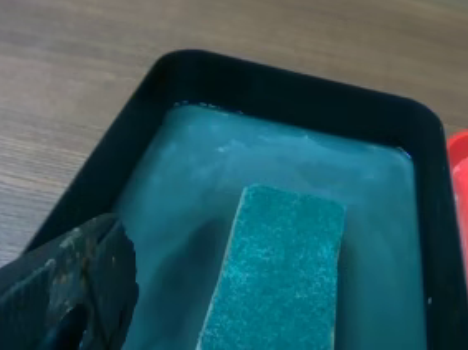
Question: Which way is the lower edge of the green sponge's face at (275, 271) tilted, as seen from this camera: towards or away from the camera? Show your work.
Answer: Normal (right, down, forward): (0.10, -0.68, -0.72)
Result: Towards.

